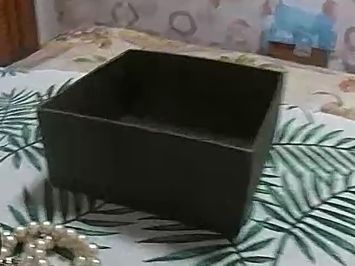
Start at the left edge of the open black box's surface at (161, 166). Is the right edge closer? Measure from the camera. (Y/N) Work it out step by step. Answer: Normal (right, down, forward): x=-0.35, y=0.45, z=-0.82
Result: Y
